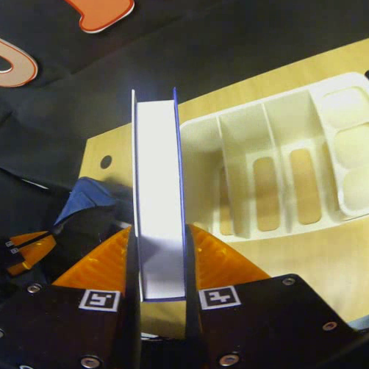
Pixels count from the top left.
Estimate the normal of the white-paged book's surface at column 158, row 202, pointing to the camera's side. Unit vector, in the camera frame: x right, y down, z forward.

(0.07, -0.08, -0.99)

